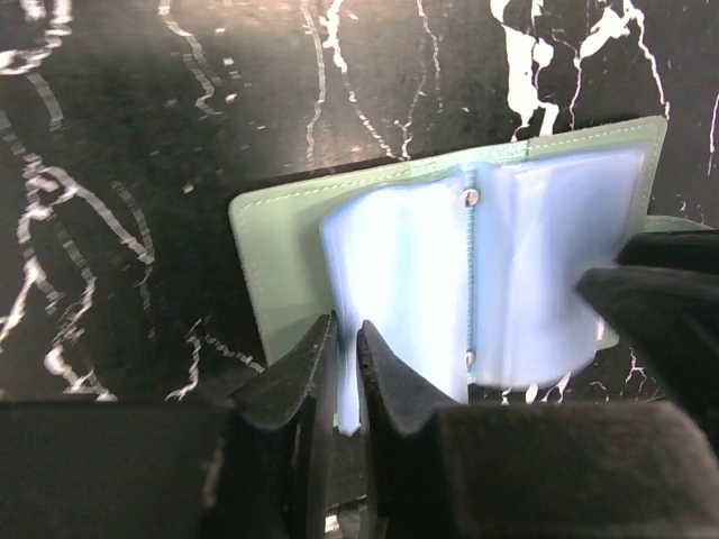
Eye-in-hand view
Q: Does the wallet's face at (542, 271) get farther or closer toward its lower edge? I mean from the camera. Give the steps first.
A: Normal (right, down, forward): x=0.28, y=0.38, z=-0.88
Result: farther
